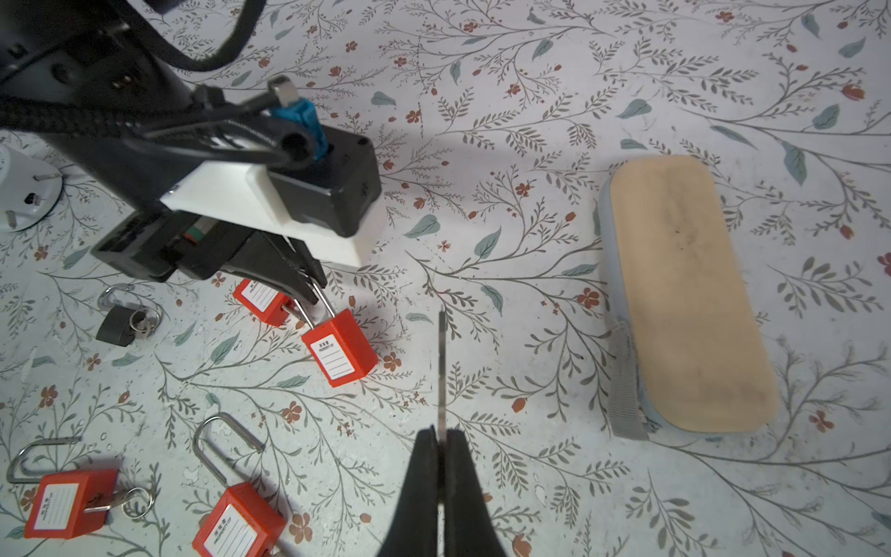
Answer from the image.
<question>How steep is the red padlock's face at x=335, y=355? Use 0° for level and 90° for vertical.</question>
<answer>40 deg</answer>
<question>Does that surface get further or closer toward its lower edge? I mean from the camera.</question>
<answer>further</answer>
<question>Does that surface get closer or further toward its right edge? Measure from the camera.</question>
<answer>closer</answer>
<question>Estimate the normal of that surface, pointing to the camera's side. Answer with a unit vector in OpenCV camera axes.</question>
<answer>x=-0.30, y=0.35, z=-0.89</answer>
